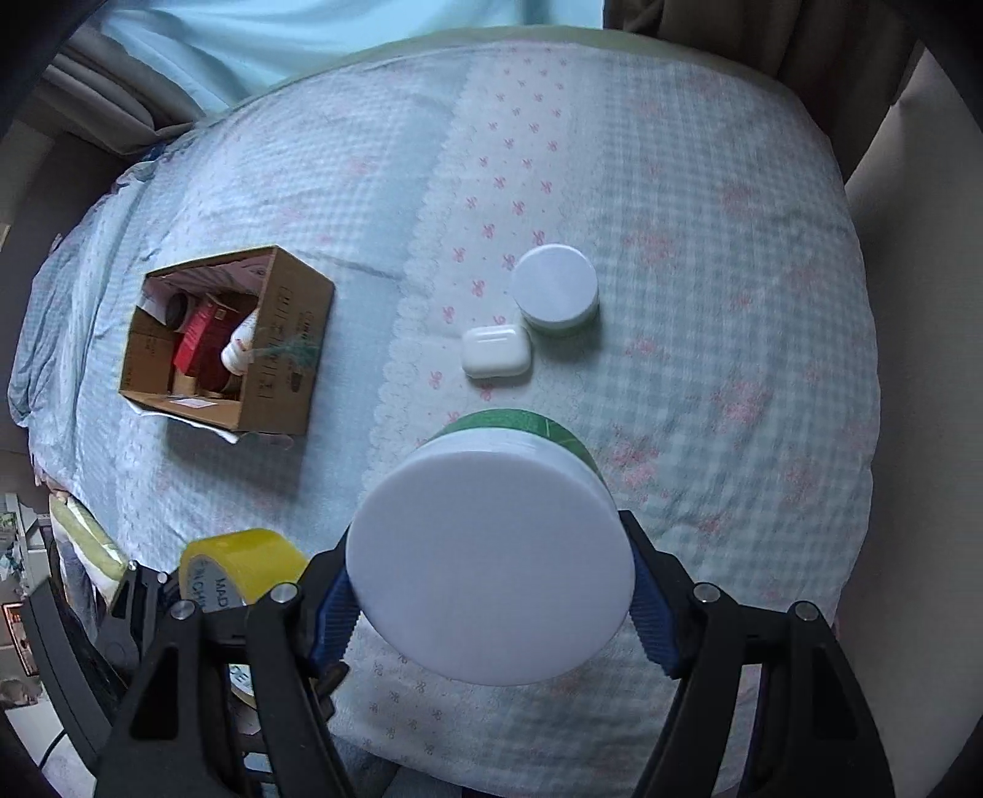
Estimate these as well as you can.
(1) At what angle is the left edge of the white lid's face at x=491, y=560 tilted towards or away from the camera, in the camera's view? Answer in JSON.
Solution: {"direction": "away", "degrees": 11}
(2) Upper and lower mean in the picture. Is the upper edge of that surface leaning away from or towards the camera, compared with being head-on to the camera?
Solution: Towards
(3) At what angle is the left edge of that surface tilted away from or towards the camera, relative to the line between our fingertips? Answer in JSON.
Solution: {"direction": "away", "degrees": 10}
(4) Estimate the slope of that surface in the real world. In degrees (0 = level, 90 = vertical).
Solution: 12°
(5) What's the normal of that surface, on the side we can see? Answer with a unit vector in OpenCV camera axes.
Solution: [-0.17, 0.08, -0.98]
